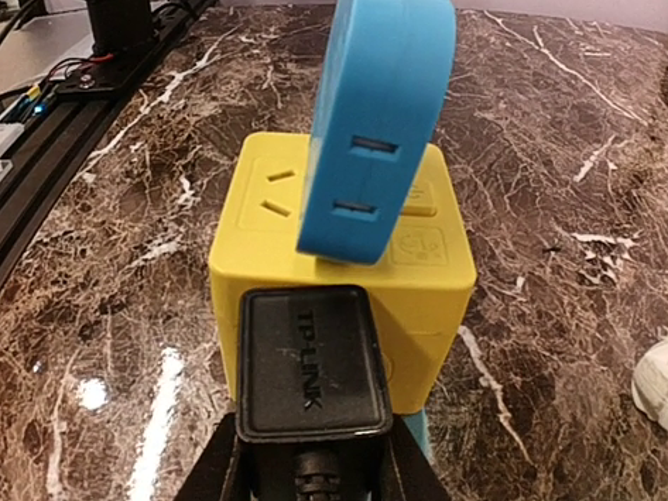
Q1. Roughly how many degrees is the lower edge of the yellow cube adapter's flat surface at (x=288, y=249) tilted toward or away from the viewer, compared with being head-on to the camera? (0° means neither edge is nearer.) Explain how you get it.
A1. Normal (right, down, forward): x=0.08, y=-0.70, z=-0.71
Result: Toward by 44 degrees.

